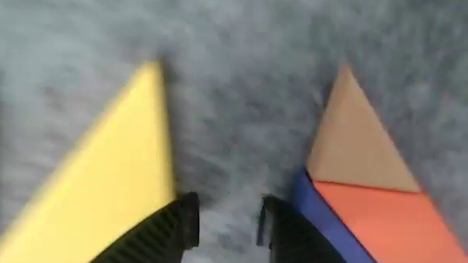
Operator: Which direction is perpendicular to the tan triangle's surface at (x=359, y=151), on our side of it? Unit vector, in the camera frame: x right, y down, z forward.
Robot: x=0.01, y=0.39, z=-0.92
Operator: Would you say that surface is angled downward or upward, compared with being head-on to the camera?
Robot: Down.
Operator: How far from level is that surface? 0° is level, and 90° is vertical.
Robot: 3°.
